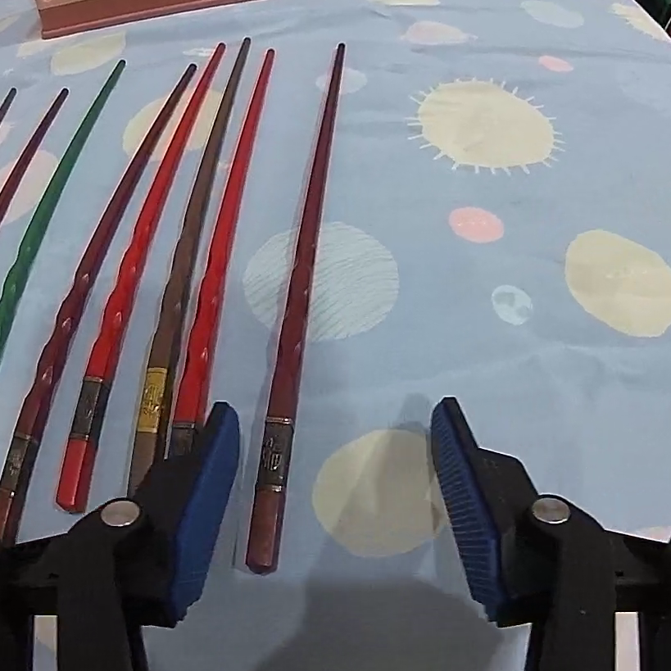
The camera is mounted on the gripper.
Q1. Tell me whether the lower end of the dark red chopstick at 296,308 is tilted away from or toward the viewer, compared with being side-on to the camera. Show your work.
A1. Ends: lower 259,573; upper 341,44
Axis, upper to lower (right, down, forward): (-0.09, 0.86, -0.50)
Result: toward the viewer

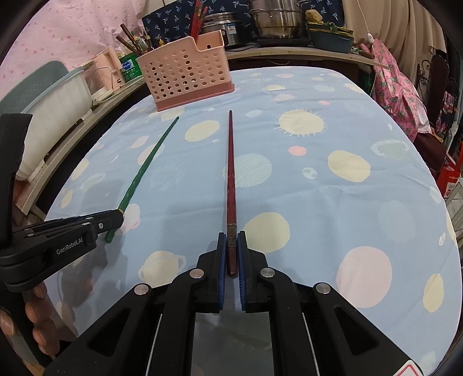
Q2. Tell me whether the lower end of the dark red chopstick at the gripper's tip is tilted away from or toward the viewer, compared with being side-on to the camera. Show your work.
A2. Ends: lower 232,277; upper 230,110
Axis, upper to lower (right, down, forward): (0.01, 0.72, -0.69)
Result: toward the viewer

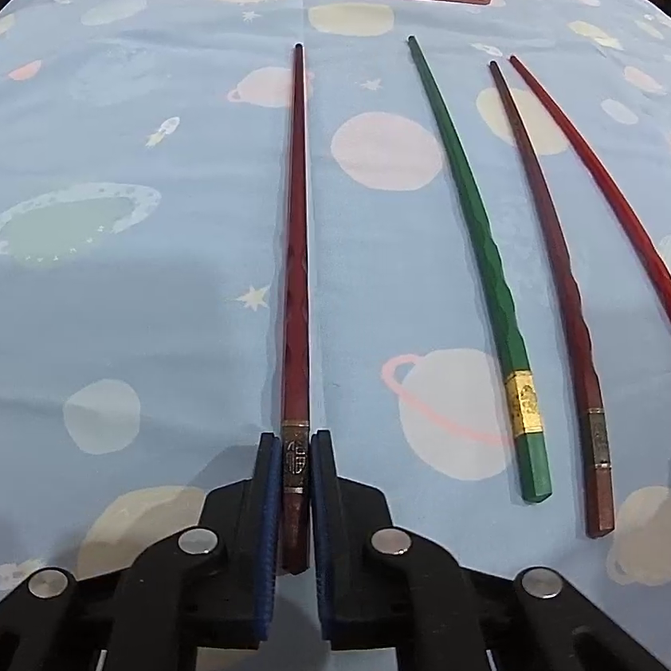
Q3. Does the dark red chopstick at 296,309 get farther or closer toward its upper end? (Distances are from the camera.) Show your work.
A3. Ends: upper 298,44; lower 294,574
Axis, lower to upper (right, down, forward): (-0.03, -0.88, 0.47)
Result: farther

